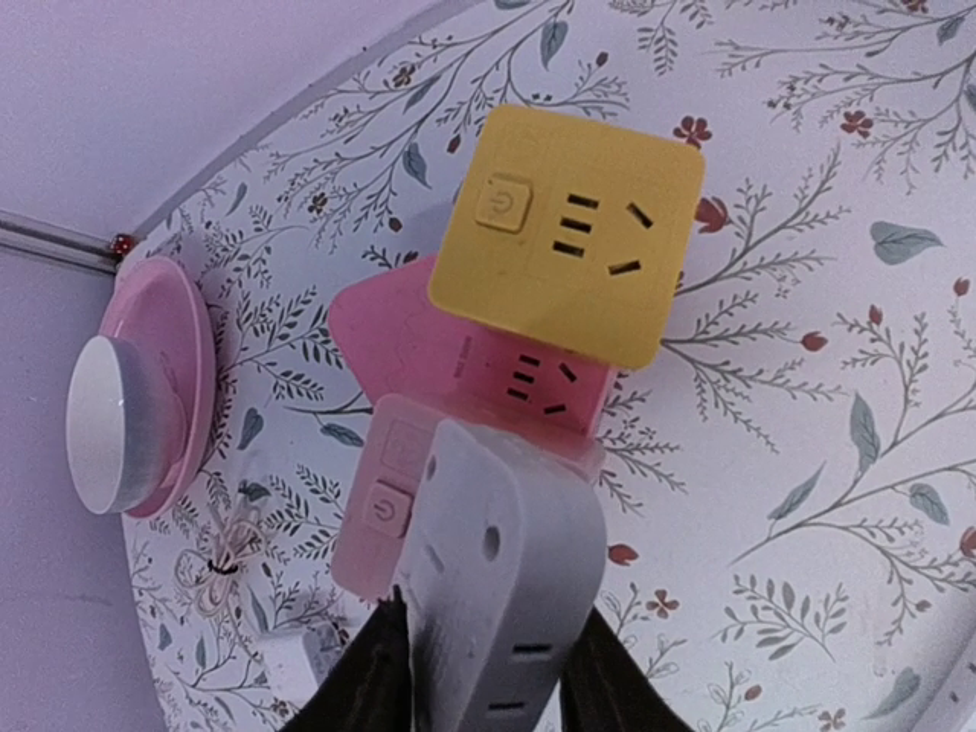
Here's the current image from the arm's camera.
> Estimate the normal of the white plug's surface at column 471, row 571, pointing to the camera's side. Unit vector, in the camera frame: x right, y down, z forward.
(-0.86, -0.25, -0.45)
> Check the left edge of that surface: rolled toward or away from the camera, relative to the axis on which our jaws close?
away from the camera
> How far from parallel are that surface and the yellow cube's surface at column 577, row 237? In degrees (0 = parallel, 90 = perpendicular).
50°
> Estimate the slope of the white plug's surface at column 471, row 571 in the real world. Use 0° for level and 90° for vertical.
36°
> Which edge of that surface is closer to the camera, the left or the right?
the right edge
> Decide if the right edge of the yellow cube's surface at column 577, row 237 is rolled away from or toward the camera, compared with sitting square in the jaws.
toward the camera
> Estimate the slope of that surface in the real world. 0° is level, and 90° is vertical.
14°
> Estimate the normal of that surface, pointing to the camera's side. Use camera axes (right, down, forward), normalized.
(-0.24, 0.00, -0.97)
